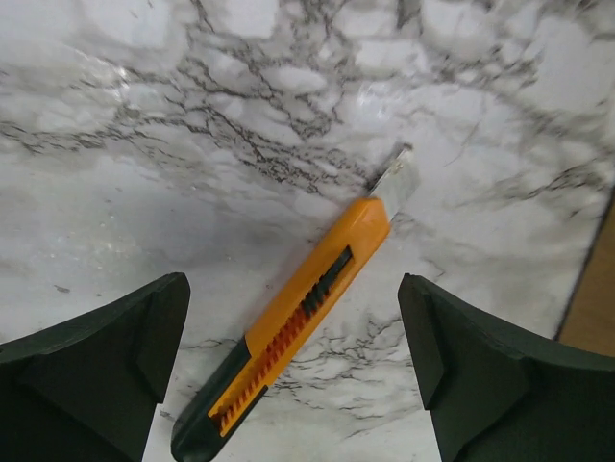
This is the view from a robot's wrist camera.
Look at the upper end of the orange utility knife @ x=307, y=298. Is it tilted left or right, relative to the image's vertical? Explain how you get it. Ends: upper x=420, y=154; lower x=177, y=461
Result: right
